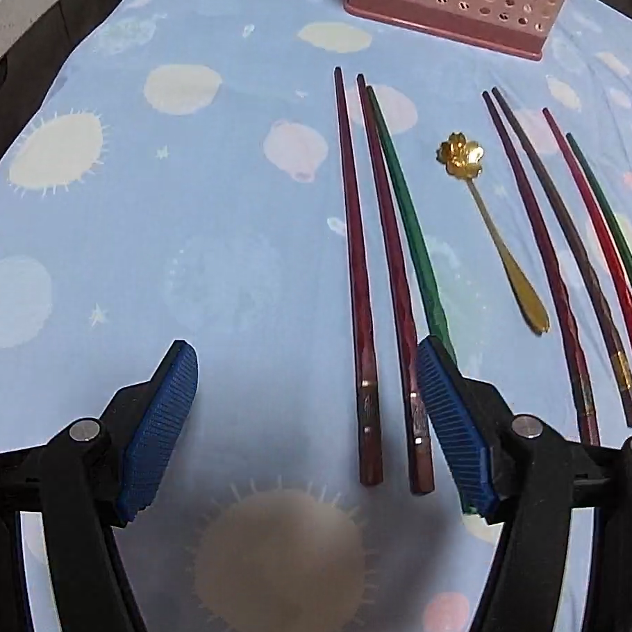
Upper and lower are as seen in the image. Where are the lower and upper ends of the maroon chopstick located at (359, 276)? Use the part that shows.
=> (372, 485) and (336, 67)
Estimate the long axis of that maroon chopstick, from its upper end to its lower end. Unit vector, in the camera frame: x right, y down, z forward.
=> x=0.03, y=0.92, z=-0.38
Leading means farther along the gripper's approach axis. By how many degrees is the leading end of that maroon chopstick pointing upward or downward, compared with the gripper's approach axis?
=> upward by 41°
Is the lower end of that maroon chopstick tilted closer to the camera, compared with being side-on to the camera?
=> yes
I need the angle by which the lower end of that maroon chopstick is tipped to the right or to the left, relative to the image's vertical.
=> to the right by 5°
